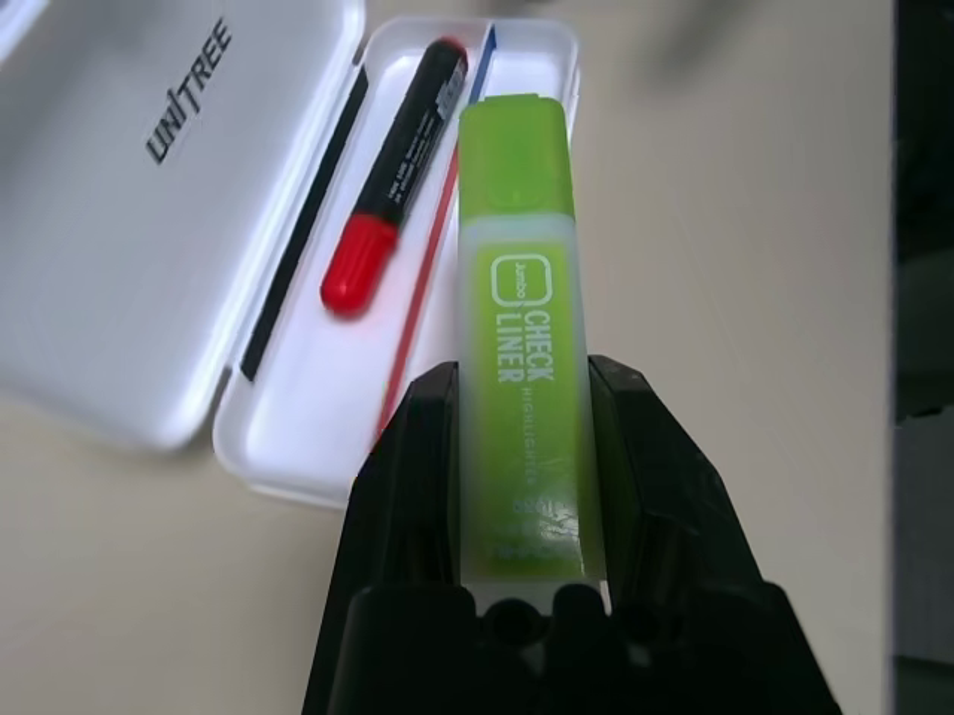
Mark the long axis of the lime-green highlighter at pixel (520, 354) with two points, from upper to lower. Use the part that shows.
(509, 95) and (531, 611)

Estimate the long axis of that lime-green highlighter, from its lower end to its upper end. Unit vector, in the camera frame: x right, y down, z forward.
x=-0.01, y=-0.93, z=0.36

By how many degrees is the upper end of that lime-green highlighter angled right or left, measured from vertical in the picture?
2 deg left.

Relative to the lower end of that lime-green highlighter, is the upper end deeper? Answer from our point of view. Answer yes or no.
Yes.

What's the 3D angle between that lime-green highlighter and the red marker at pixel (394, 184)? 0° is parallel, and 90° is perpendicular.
17 deg.

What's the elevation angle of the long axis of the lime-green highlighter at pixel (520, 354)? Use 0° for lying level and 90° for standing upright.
5 deg.

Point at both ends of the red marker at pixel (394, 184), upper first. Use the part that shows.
(456, 41) and (338, 314)

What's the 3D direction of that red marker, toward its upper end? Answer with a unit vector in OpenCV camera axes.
x=0.28, y=-0.89, z=0.37

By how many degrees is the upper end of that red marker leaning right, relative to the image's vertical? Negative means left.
23

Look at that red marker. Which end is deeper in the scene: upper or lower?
Upper.

